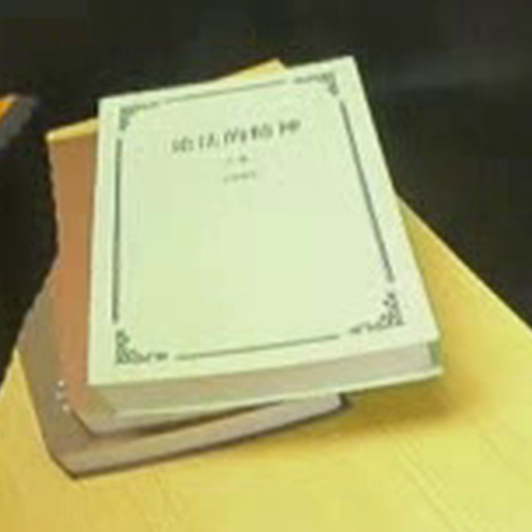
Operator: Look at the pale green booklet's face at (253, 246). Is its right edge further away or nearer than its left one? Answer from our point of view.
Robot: Nearer.
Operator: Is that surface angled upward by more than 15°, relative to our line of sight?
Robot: Yes.
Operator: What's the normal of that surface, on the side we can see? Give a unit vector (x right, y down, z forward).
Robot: x=-0.25, y=-0.54, z=-0.80
